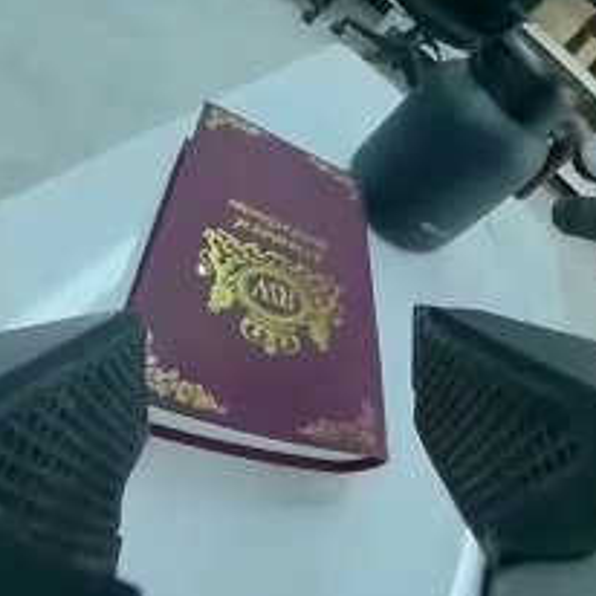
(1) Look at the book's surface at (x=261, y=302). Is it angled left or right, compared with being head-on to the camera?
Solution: Right.
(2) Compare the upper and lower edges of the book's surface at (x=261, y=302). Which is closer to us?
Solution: Lower.
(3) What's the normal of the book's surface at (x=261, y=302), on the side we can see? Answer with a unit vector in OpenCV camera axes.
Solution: x=0.54, y=-0.41, z=-0.73
